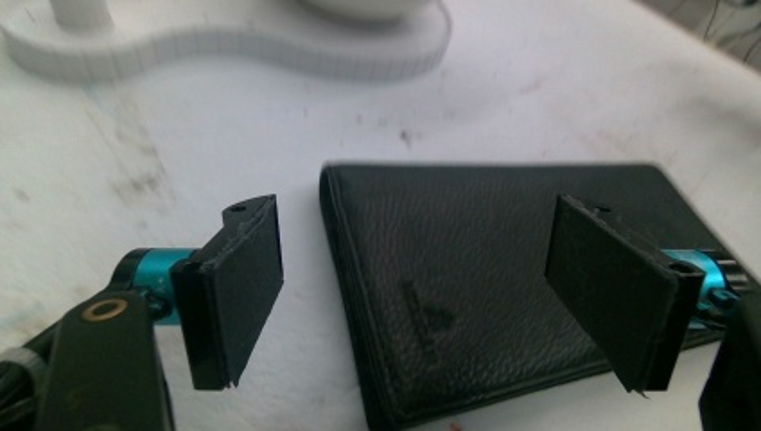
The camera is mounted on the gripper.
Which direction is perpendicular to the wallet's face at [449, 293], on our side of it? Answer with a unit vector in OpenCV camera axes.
[0.27, -0.57, -0.78]
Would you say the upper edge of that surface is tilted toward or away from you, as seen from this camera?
Away.
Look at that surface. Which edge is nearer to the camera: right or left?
Left.
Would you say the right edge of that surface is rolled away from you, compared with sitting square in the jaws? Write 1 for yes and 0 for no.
1
